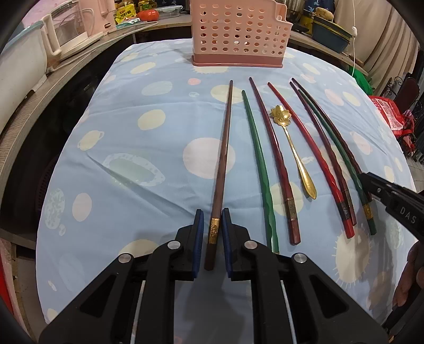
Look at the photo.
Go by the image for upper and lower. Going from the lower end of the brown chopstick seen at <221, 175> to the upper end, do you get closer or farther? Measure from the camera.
farther
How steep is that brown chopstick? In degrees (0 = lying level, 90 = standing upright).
1°
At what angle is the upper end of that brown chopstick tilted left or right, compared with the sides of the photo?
right by 7°
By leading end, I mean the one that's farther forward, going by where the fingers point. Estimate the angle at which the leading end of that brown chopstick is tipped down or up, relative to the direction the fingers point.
up by 45°
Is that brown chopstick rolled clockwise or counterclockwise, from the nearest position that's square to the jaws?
clockwise
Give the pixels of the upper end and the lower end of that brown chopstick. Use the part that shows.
<231, 80> and <208, 270>
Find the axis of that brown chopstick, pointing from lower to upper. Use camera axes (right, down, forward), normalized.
[0.13, -0.87, 0.48]
